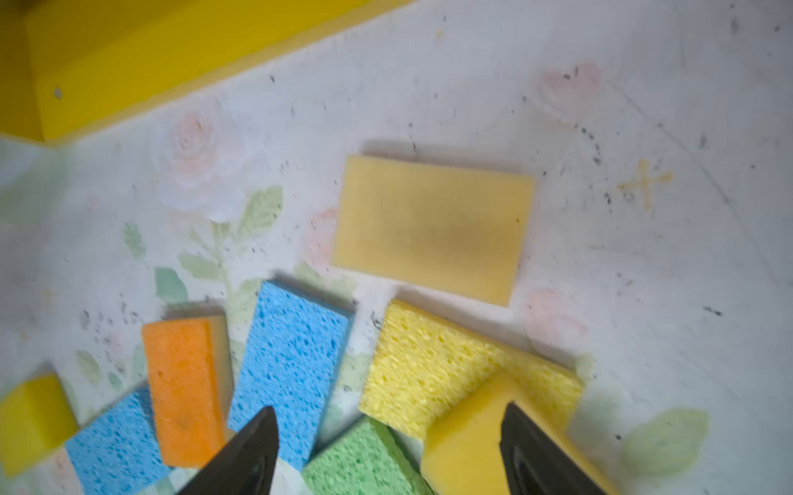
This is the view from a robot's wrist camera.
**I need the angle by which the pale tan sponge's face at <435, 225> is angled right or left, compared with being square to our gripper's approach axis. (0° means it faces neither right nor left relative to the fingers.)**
18° left

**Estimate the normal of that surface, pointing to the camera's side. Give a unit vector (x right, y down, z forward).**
(-0.25, 0.01, -0.97)

